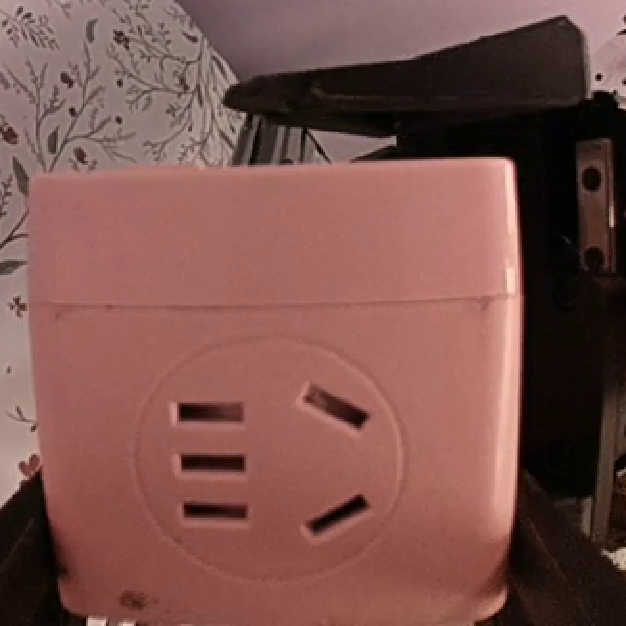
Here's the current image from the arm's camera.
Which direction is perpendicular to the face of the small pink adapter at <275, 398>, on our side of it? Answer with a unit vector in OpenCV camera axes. x=0.03, y=0.15, z=-0.99
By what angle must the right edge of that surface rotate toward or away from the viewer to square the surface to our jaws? Turn it 1 deg away from the viewer
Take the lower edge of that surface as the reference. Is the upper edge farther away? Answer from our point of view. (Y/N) N
